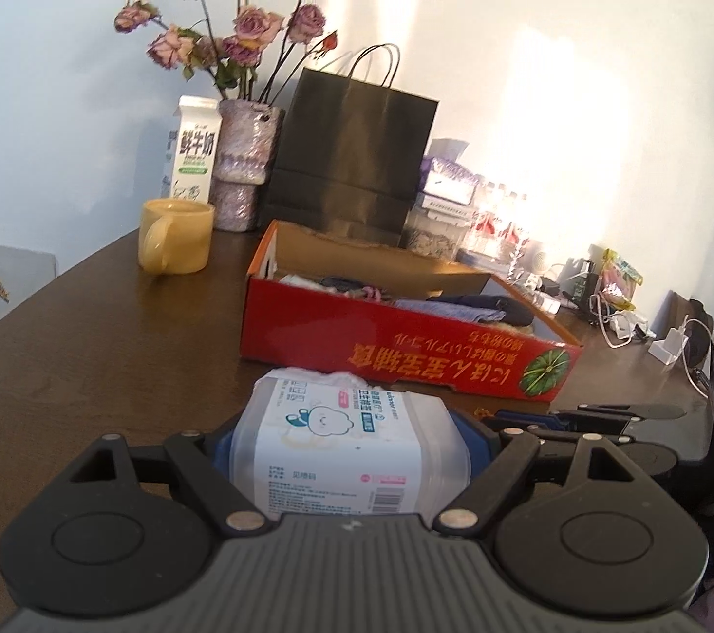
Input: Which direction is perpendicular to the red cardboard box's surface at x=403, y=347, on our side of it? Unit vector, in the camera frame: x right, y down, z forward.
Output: (0.11, 0.48, -0.87)
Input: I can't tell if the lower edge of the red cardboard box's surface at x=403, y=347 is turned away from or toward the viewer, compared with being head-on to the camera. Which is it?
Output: away from the viewer
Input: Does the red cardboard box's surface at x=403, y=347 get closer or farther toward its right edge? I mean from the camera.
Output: farther
